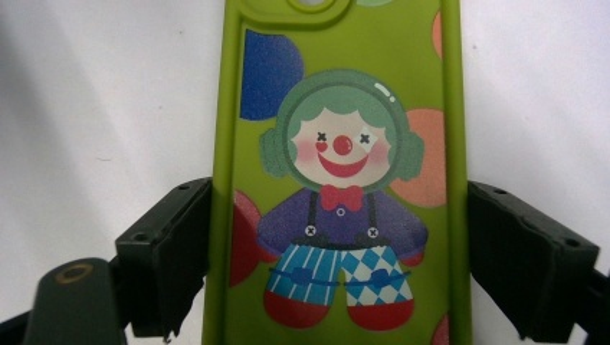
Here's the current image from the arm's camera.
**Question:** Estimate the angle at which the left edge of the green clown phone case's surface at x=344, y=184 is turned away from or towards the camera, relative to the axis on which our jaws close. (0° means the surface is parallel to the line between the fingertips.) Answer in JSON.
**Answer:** {"direction": "away", "degrees": 1}

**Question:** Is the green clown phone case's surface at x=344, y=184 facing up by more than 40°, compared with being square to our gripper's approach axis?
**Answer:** No

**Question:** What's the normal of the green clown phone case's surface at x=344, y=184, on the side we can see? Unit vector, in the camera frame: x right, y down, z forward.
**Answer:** (-0.01, -0.14, -0.99)

